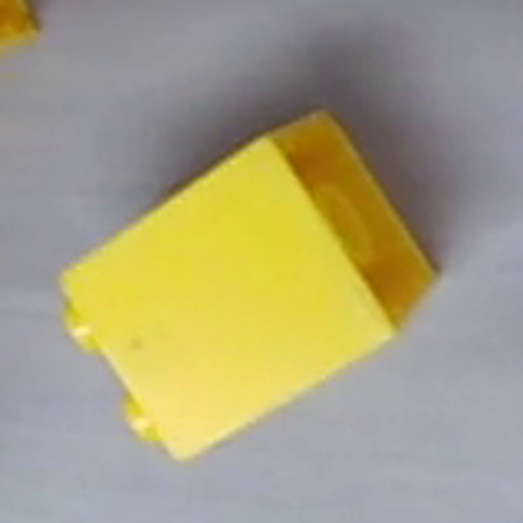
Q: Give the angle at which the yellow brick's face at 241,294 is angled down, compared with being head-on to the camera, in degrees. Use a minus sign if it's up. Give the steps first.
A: Normal (right, down, forward): x=-0.27, y=0.21, z=-0.94
Result: 14
